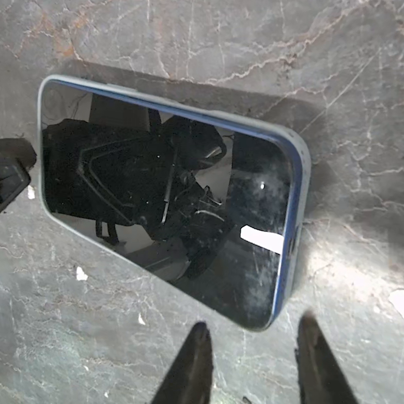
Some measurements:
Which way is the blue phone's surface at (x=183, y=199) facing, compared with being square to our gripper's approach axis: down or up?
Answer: Up
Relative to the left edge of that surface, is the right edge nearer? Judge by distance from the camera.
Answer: Yes
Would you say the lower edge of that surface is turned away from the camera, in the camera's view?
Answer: Yes
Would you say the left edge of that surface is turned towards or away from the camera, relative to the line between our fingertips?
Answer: Away from the camera
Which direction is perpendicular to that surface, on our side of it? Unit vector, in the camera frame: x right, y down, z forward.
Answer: [-0.61, 0.26, -0.75]
